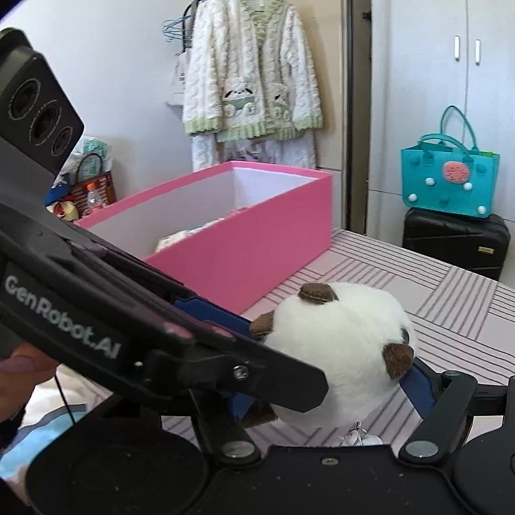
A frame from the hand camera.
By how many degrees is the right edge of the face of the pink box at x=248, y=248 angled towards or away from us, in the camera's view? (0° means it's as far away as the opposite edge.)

away by 47 degrees

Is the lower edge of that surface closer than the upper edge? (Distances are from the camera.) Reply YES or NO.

NO

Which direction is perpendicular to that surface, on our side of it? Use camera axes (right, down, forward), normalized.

(0.72, 0.27, -0.63)

